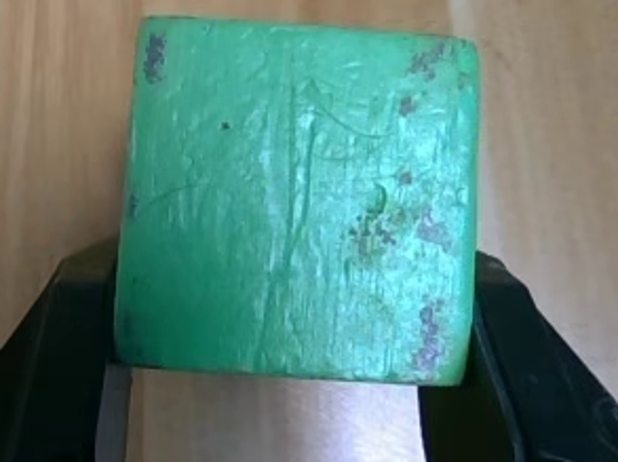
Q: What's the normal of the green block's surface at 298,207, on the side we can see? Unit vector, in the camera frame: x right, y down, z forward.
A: (0.09, -0.07, -0.99)
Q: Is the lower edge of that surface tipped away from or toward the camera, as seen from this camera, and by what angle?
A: 6° toward the camera.
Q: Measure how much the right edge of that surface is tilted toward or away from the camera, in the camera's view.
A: 4° away from the camera.
